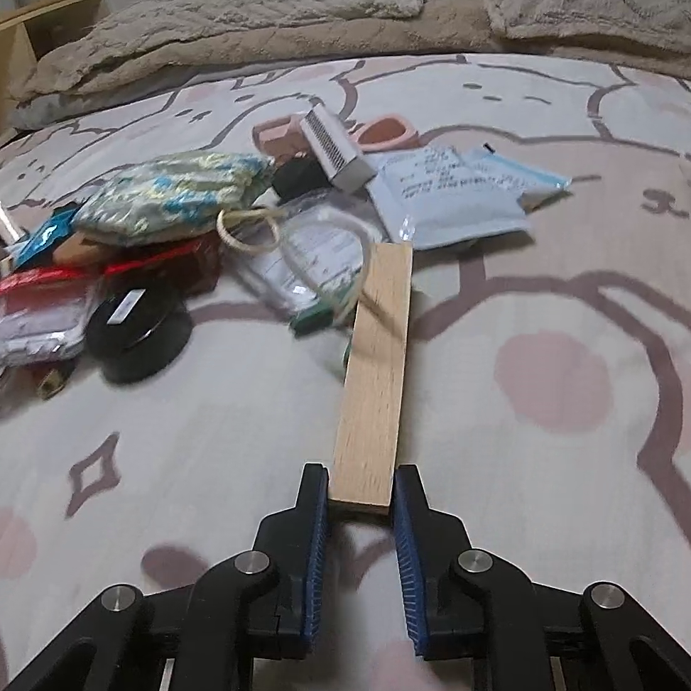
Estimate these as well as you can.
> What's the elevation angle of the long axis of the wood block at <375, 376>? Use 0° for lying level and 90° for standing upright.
9 deg.
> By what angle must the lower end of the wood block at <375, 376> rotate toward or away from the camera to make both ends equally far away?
Turn it 33 deg away from the camera.
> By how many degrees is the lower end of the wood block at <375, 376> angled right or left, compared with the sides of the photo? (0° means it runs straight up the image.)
8 deg left.
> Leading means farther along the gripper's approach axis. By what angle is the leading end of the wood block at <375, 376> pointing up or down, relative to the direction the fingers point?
45 deg up.
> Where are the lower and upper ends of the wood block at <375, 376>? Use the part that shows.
<356, 510> and <394, 242>
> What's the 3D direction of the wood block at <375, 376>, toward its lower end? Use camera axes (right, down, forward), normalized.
[-0.16, 0.83, -0.54]
